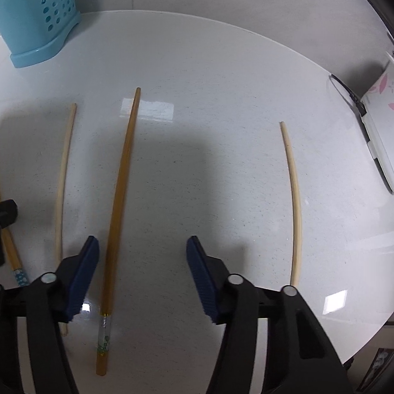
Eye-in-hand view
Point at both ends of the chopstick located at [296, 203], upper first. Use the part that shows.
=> [281, 121] and [294, 286]
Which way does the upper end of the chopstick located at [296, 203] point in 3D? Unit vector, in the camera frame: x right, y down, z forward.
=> (0.04, -0.96, 0.28)
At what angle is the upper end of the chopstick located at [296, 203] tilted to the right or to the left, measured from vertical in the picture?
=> Left by 4°
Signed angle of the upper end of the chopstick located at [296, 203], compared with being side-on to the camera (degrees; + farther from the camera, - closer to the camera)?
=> 15
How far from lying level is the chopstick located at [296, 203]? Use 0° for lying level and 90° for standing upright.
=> 0°
